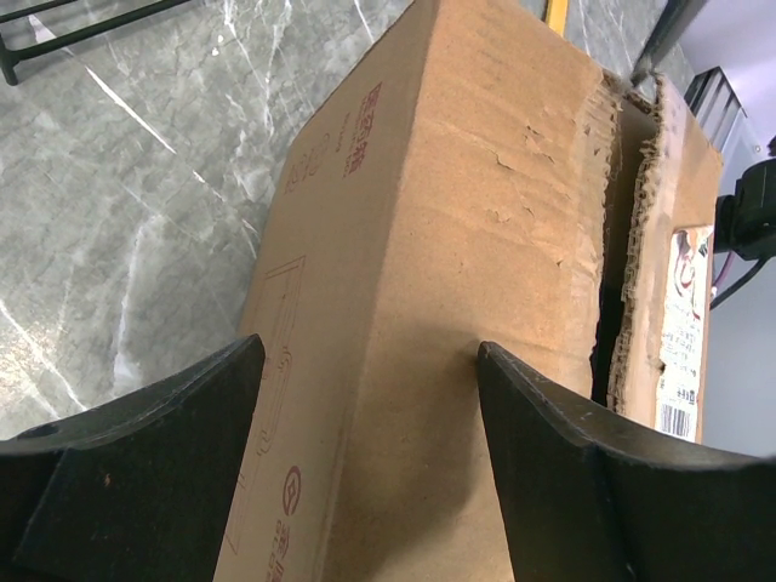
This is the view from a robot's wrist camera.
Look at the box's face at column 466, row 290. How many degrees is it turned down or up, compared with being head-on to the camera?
8 degrees up
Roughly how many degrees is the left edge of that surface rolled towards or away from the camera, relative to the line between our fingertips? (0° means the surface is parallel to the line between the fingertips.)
29 degrees towards
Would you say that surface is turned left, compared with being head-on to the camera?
nope
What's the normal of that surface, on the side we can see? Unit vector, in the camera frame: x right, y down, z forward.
(0.48, -0.11, -0.87)
